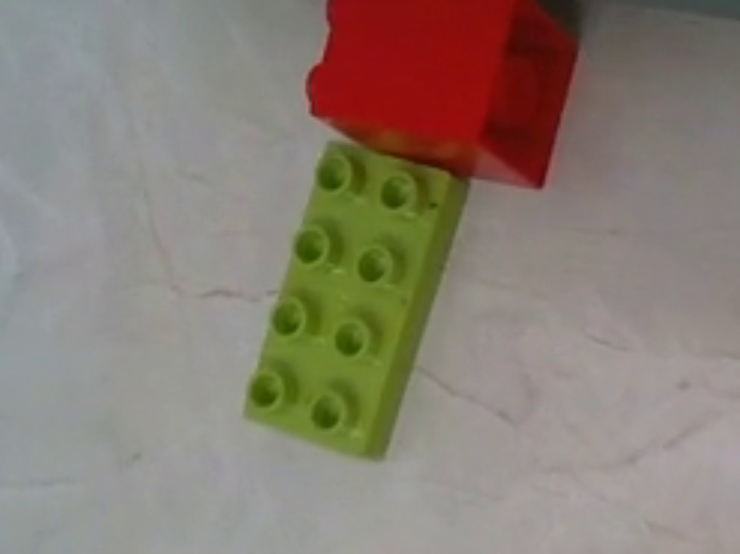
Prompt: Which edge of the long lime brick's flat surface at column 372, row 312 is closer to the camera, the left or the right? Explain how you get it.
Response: Normal (right, down, forward): [-0.52, -0.21, -0.83]
Result: The right edge

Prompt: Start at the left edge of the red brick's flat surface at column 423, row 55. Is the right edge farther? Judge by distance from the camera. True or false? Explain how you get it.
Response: Normal (right, down, forward): [-0.53, -0.17, -0.83]
Result: False

